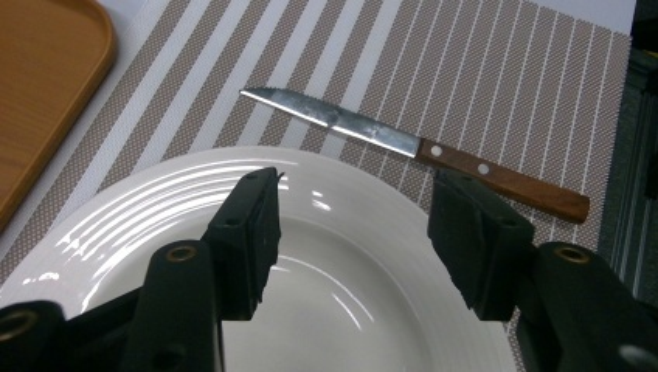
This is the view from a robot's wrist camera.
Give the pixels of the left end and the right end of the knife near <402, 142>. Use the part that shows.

<243, 83> and <589, 212>

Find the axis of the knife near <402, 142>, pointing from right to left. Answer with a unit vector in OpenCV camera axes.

x=-0.93, y=-0.36, z=0.10

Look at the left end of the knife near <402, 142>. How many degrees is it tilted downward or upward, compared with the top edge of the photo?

Upward by 20°

